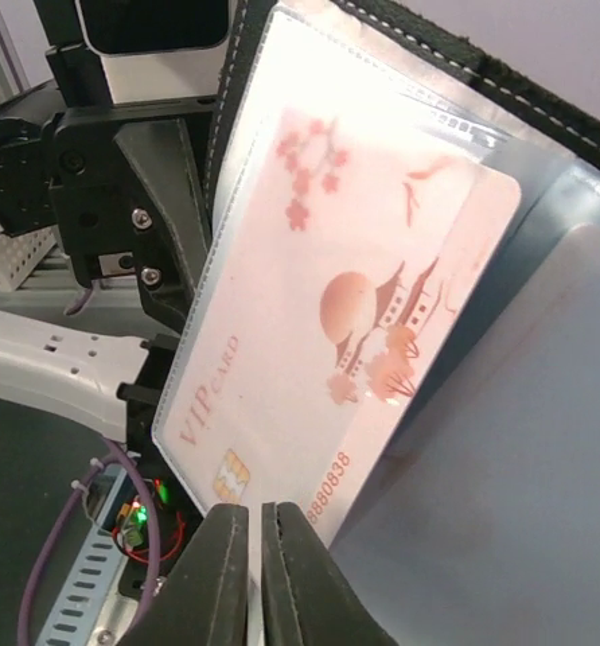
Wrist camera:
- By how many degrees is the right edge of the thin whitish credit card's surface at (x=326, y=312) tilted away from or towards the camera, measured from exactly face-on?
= Towards by 42°
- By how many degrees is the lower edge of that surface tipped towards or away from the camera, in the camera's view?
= 0°
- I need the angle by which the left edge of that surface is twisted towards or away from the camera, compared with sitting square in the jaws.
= Away by 48°
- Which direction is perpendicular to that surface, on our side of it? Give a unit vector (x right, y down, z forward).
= (-0.70, 0.01, -0.71)
